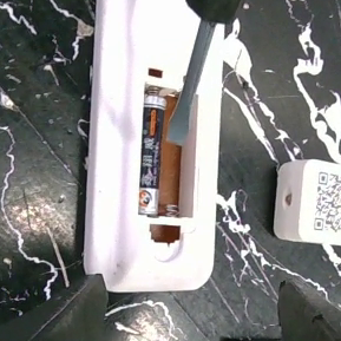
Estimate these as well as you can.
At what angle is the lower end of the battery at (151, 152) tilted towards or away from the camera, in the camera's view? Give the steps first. Ends: lower (148, 214); upper (155, 88)
Axis, upper to lower (right, down, forward): [-0.06, 1.00, -0.04]
Result: Towards by 4 degrees
